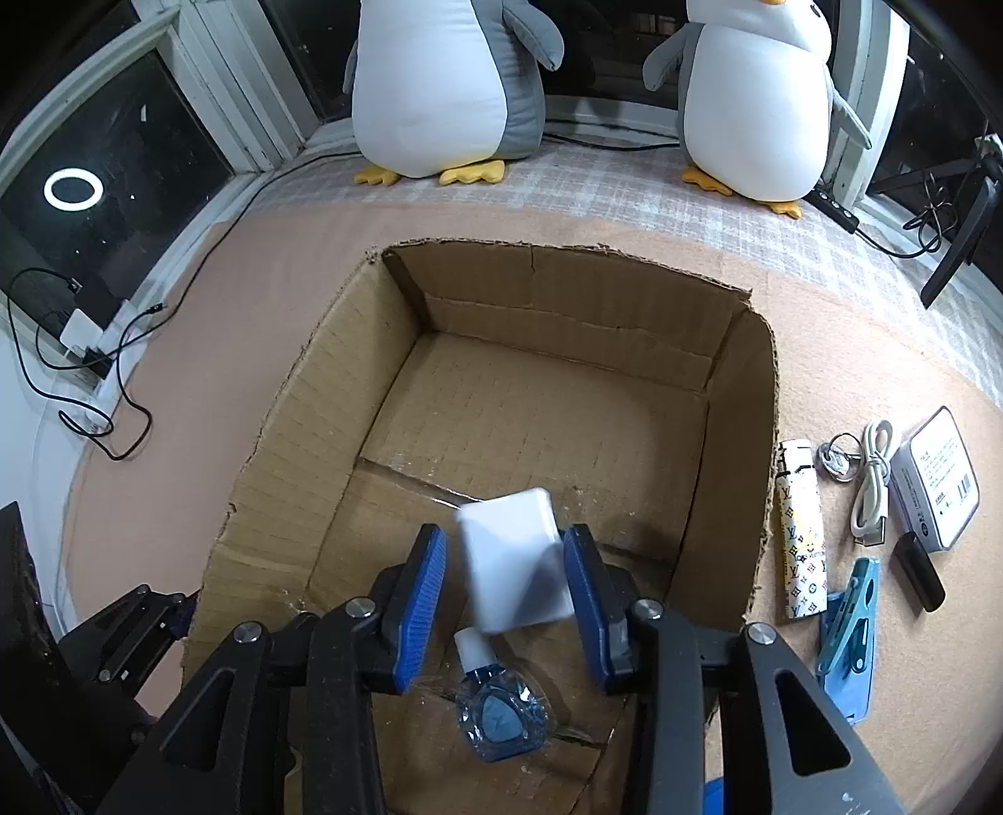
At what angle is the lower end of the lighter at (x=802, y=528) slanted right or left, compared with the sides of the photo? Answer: 6° right
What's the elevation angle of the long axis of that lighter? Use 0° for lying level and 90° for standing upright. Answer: 0°
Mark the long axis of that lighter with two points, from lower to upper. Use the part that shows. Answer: (x=807, y=616) and (x=787, y=440)
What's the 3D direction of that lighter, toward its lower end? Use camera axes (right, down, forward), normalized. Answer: (-0.02, 0.90, -0.44)
